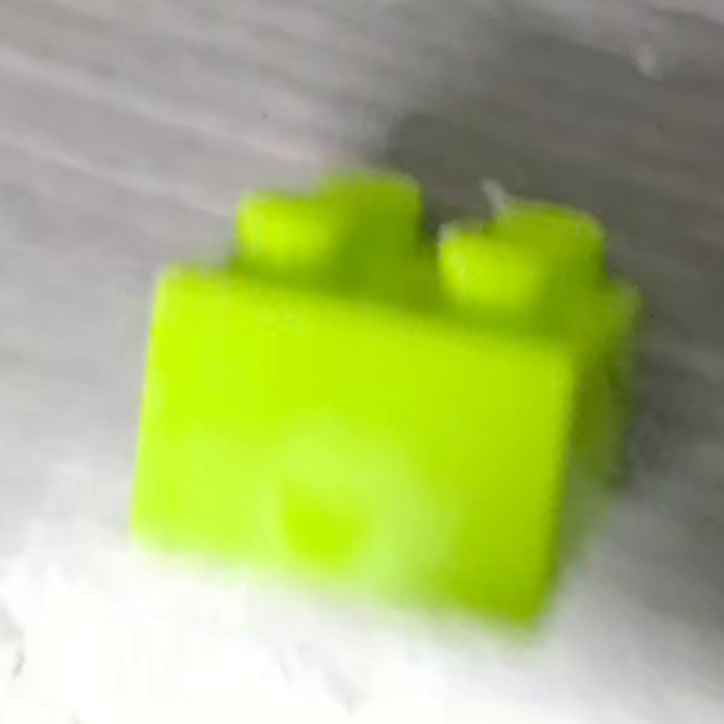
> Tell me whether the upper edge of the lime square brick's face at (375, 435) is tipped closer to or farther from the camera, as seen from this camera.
Closer to the camera
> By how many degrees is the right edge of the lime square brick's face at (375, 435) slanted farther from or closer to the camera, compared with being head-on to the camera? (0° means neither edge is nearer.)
Closer to the camera by 19°
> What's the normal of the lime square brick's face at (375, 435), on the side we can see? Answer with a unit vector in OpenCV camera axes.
[-0.33, 0.19, -0.92]
